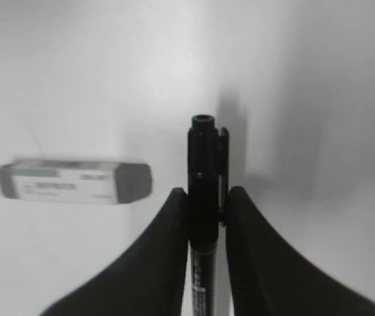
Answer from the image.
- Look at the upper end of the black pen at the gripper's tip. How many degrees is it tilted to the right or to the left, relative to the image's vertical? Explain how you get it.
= Ends: upper [208, 114]; lower [202, 315]
Result: To the right by 2 degrees.
